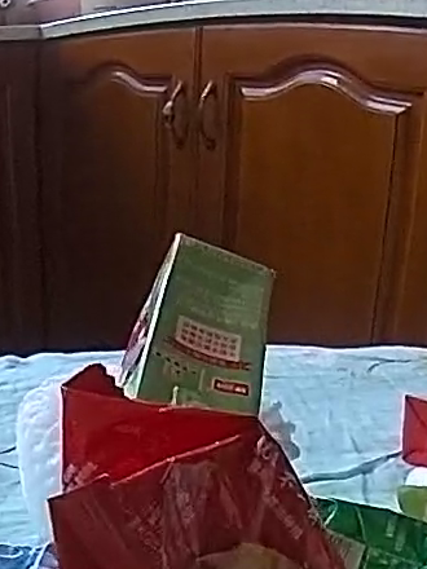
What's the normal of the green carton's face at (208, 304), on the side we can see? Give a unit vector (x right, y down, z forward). [0.38, -0.69, -0.62]
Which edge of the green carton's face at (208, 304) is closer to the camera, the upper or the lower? Lower
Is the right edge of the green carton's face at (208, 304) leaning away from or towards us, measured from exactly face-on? Away
